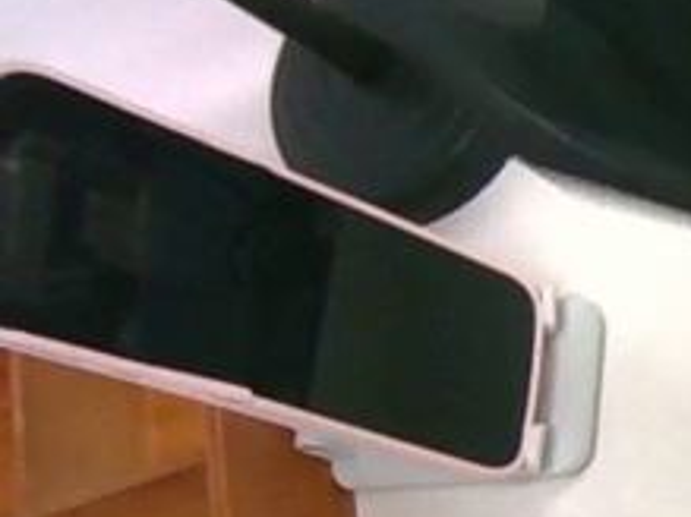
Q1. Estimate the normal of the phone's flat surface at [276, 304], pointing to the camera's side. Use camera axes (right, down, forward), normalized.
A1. [0.48, -0.23, -0.85]

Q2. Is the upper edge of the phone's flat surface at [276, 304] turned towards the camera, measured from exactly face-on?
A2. no

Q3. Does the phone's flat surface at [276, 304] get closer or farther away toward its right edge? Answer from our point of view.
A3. farther away

